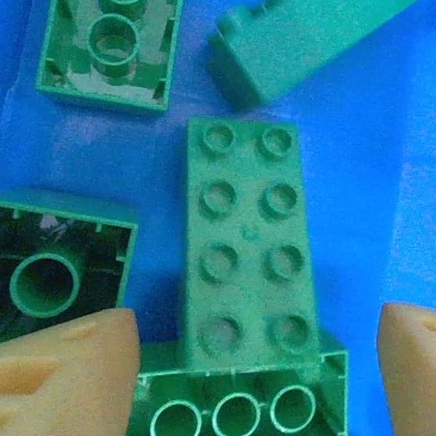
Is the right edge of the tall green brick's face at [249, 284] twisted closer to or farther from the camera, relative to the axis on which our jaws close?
farther
